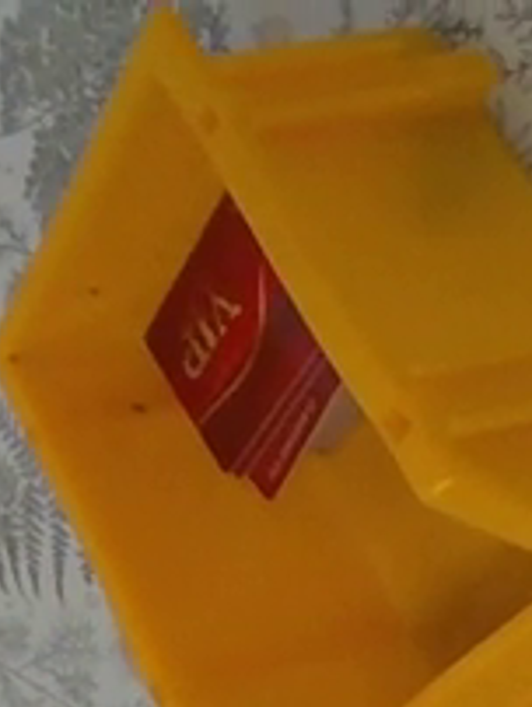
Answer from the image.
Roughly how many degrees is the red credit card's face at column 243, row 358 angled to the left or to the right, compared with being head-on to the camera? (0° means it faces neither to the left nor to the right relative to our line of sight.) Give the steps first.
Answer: Normal (right, down, forward): x=-0.75, y=0.15, z=-0.64
Result: 50° left
